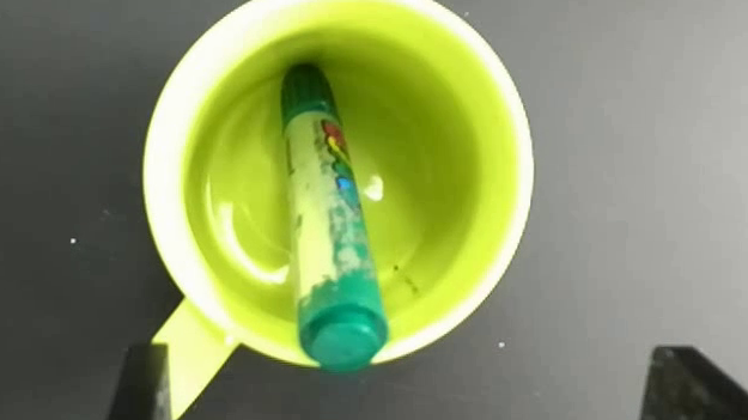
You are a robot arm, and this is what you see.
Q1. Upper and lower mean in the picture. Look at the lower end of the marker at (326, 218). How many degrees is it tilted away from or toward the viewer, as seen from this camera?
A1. toward by 56 degrees

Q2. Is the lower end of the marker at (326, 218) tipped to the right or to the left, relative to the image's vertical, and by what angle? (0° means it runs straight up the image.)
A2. right by 9 degrees

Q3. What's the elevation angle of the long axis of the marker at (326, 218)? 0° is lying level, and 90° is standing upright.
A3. 54 degrees

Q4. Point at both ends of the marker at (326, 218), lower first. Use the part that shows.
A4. (350, 371) and (301, 63)

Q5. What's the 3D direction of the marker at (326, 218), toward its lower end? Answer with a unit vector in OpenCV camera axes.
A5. [0.14, 0.58, -0.81]

